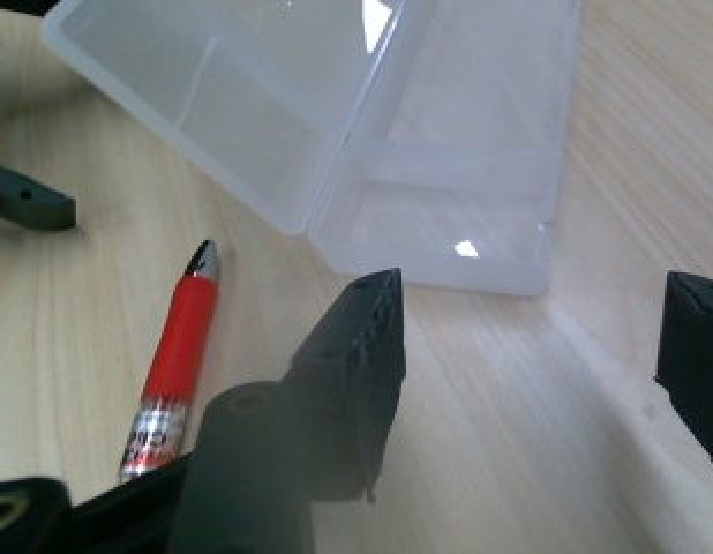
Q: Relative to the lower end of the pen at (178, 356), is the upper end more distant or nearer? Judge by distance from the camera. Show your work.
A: Ends: upper (211, 241); lower (142, 484)
Axis, lower to upper (right, down, forward): [0.08, -0.85, 0.52]
Result: More distant
